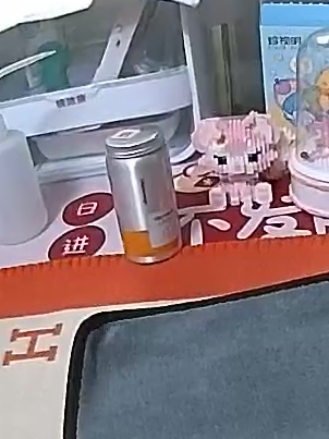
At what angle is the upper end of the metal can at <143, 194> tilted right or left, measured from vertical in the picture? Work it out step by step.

Ends: upper <132, 126>; lower <155, 262>
Result: 10 deg left

